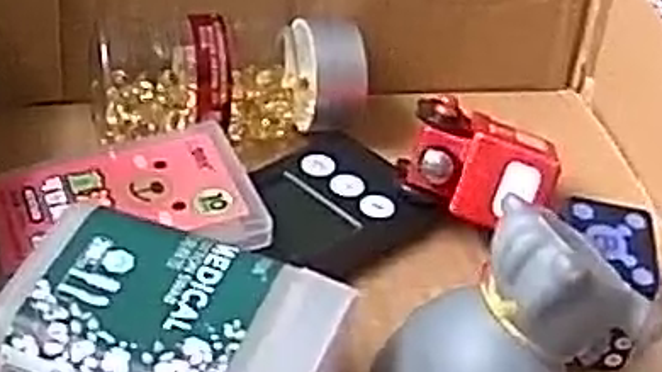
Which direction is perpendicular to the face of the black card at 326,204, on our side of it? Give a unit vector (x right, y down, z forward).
(0.08, -0.79, -0.61)
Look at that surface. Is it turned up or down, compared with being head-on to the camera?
up
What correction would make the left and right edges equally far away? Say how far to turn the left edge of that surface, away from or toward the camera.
turn it away from the camera by 7 degrees
